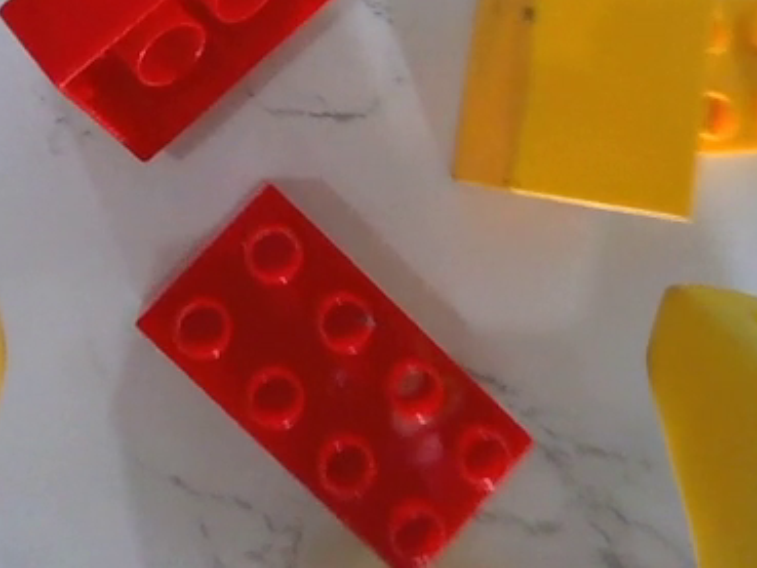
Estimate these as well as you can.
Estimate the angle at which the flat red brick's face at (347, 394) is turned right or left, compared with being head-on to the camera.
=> 10° right
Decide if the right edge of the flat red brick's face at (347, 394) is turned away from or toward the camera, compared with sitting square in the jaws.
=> away
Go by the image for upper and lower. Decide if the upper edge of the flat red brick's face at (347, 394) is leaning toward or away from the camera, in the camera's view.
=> toward
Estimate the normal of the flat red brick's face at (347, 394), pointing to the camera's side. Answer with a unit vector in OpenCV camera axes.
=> (0.20, 0.16, -0.97)
